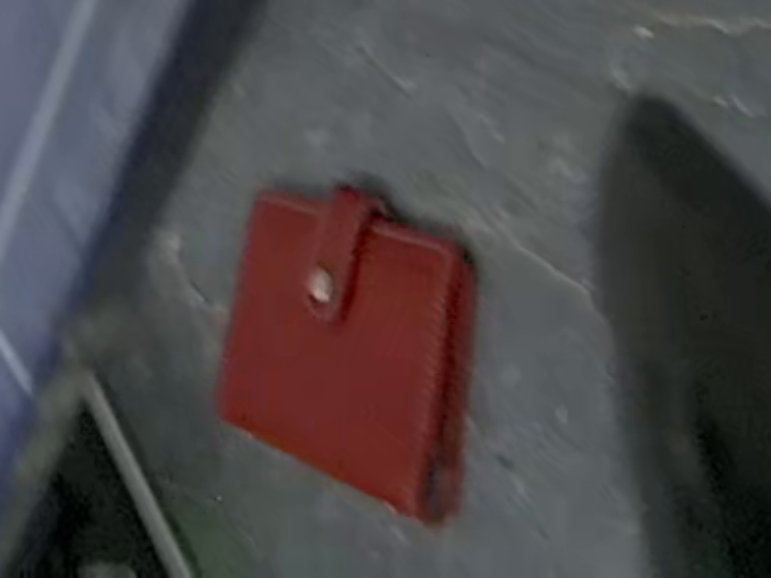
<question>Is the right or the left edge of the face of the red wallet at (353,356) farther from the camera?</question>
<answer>The left edge</answer>
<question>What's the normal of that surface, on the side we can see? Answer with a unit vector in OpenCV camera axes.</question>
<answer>[-0.63, -0.12, -0.76]</answer>
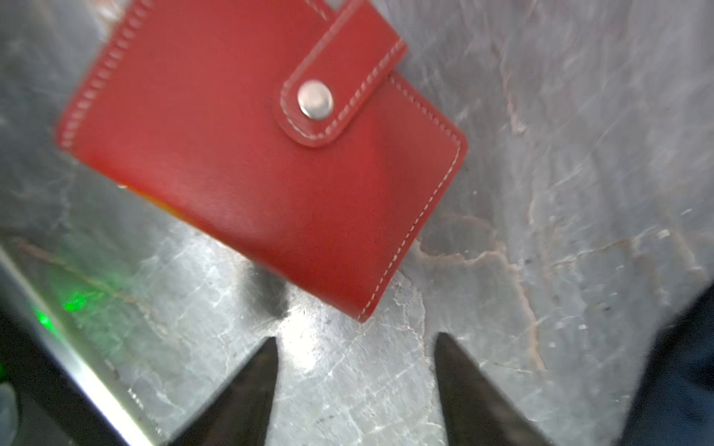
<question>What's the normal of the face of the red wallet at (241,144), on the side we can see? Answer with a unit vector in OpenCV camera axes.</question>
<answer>[0.22, 0.18, -0.96]</answer>
